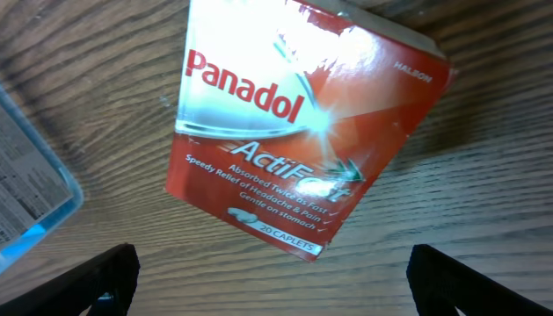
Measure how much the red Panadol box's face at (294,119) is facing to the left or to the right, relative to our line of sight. 12 degrees to the left
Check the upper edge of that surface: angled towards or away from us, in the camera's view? towards us
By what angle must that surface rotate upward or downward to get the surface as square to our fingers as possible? turn it 4 degrees upward
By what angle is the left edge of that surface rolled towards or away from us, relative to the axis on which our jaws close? 16 degrees away from us
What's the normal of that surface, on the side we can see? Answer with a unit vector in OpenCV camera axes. (-0.26, 0.46, -0.85)
